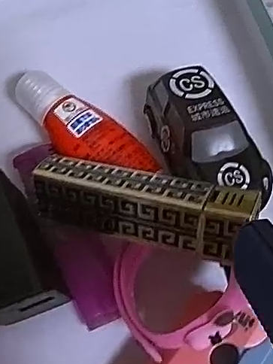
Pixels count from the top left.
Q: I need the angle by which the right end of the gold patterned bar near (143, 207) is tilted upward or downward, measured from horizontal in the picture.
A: 14° down
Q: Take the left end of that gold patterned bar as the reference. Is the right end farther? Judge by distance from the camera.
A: Nope
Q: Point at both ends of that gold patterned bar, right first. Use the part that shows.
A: (254, 232) and (32, 177)
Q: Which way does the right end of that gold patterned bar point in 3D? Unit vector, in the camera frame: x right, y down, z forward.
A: (0.90, 0.21, -0.38)
